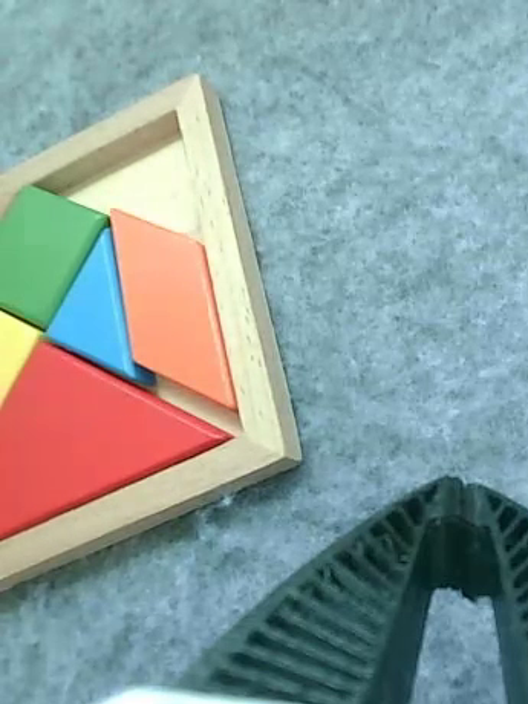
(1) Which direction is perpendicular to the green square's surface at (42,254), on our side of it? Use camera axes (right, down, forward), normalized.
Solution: [-0.54, -0.28, -0.79]
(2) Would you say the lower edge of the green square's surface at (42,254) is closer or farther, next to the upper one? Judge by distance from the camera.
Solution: closer
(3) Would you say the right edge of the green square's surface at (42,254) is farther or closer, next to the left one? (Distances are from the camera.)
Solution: closer
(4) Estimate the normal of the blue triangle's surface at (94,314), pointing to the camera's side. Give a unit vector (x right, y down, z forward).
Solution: [-0.55, -0.28, -0.79]
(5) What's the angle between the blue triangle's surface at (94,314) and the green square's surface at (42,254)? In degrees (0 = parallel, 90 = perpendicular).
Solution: 1°
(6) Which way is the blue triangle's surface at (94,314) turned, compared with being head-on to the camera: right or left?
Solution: left
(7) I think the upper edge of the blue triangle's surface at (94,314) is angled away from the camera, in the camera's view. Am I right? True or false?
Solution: true
